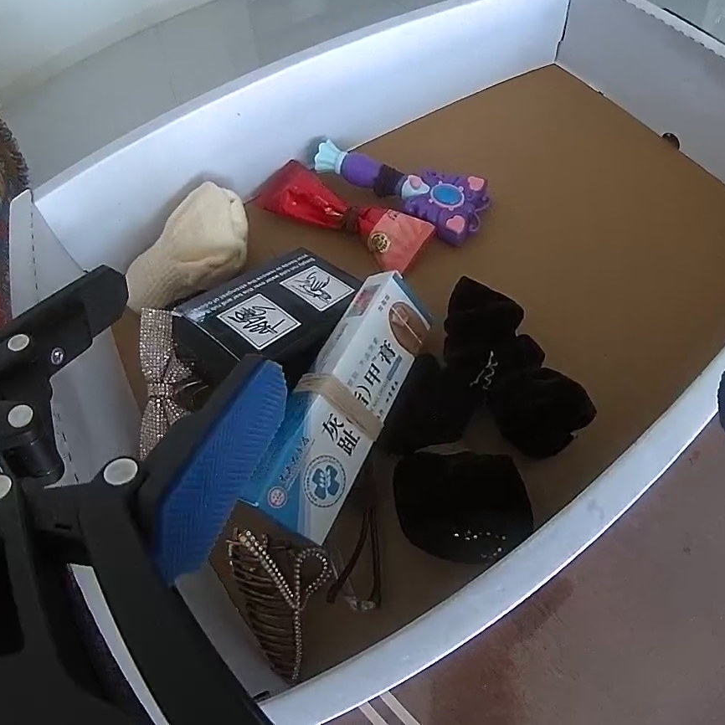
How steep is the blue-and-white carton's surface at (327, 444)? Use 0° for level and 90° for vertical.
55°

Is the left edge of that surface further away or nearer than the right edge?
Nearer

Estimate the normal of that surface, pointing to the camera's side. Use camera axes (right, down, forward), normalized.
x=0.71, y=-0.09, z=-0.70

